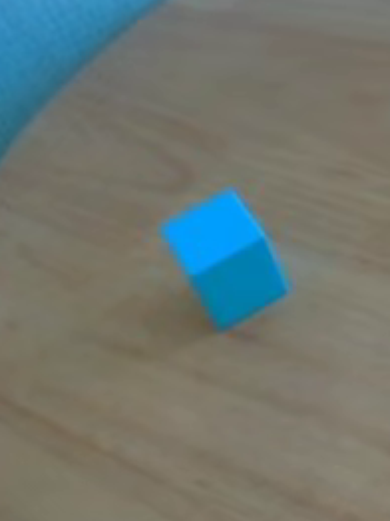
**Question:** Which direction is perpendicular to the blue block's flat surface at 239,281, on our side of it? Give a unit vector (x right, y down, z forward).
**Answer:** (0.32, 0.56, -0.76)

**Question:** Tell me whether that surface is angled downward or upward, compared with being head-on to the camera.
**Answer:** down

